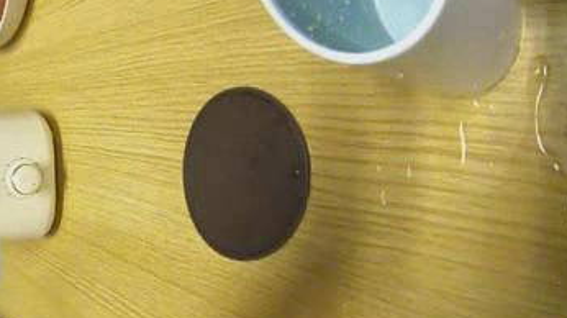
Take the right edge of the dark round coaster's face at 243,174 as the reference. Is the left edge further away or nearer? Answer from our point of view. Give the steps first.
Normal (right, down, forward): (-0.57, -0.01, -0.82)
Result: further away
